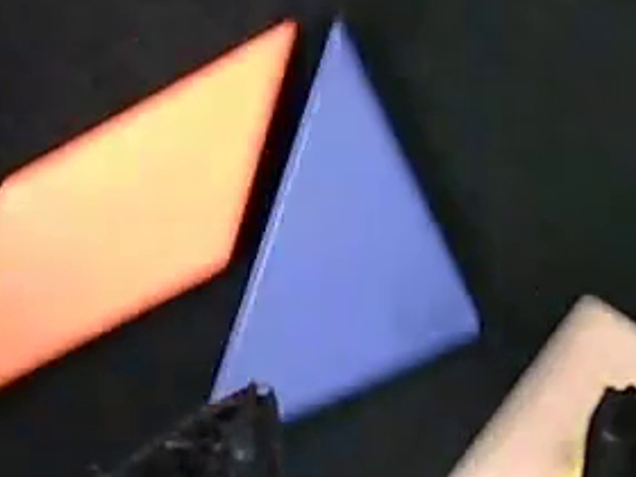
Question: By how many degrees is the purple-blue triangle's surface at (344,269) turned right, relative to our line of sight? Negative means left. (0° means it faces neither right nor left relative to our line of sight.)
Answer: -1

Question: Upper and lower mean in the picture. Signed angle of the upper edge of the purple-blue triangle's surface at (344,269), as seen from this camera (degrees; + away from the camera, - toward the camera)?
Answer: -13

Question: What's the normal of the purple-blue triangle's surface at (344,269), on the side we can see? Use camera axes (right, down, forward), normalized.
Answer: (-0.04, 0.19, -0.98)

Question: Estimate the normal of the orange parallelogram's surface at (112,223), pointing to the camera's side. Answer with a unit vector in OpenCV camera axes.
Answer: (-0.06, 0.20, -0.98)

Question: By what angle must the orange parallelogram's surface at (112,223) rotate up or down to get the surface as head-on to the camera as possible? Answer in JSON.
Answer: {"turn": "up", "degrees": 11}

